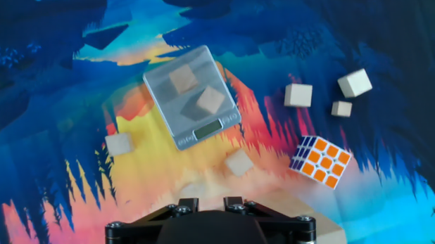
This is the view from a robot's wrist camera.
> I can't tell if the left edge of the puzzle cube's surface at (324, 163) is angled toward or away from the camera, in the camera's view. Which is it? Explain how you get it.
Normal (right, down, forward): [0.11, 0.00, -0.99]
Result: Toward.
